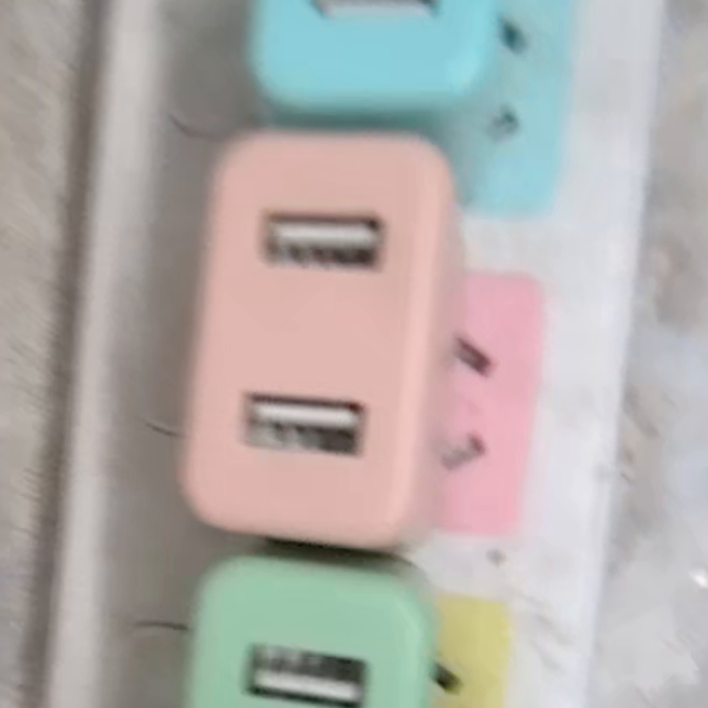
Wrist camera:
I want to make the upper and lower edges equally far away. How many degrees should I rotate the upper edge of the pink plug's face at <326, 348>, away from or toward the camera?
turn it toward the camera by 8°
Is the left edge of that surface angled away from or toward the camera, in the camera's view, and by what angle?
away from the camera by 6°
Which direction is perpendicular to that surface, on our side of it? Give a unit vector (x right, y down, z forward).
x=-0.08, y=-0.13, z=-0.99
